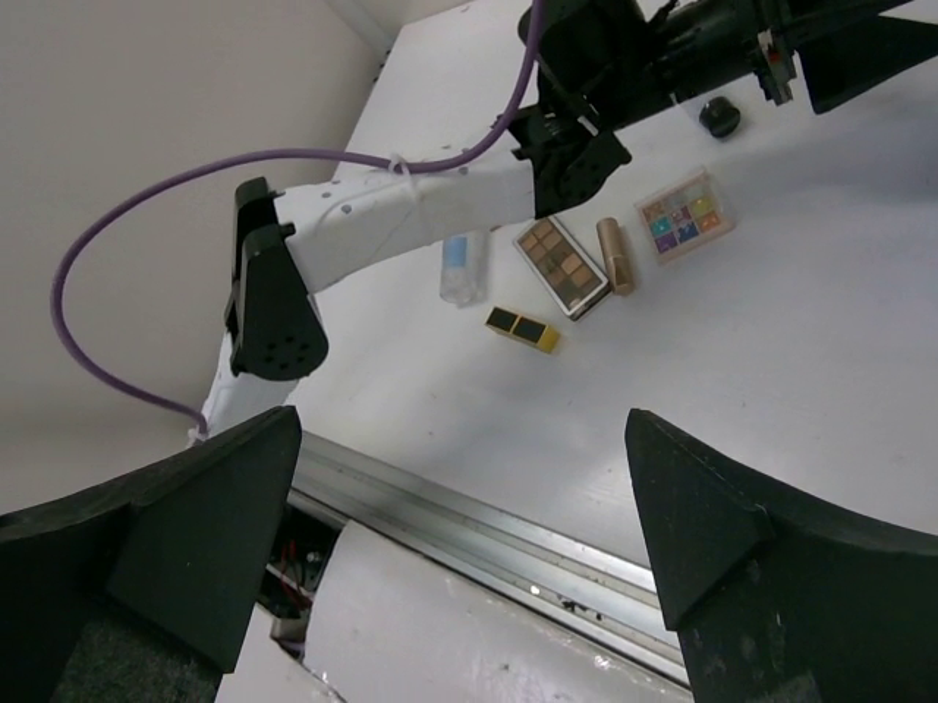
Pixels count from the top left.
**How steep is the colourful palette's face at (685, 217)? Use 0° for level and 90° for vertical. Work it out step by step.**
Normal (right, down, forward): (-0.59, -0.37, -0.72)
Up: (-0.59, -0.36, -0.72)
Result: 0°.

